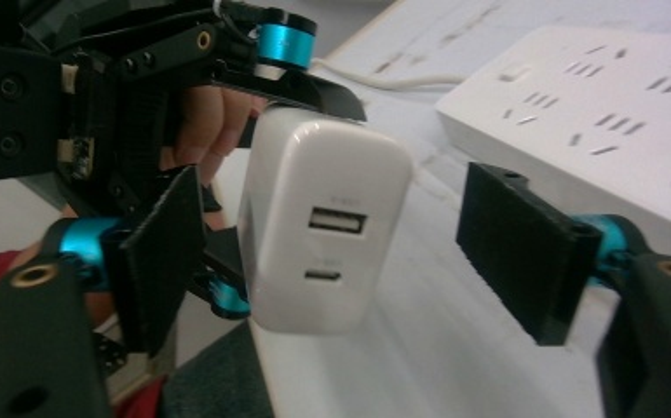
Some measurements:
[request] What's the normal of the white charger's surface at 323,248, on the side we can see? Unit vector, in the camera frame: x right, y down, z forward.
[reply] x=0.17, y=0.29, z=-0.94
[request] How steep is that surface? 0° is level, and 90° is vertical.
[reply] 75°
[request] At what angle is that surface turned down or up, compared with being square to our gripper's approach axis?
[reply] 1° up
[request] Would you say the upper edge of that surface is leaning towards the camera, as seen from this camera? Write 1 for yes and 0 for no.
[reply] 1
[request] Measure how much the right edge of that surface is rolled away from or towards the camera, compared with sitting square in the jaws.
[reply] 5° away from the camera
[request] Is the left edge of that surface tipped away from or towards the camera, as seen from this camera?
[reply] towards the camera
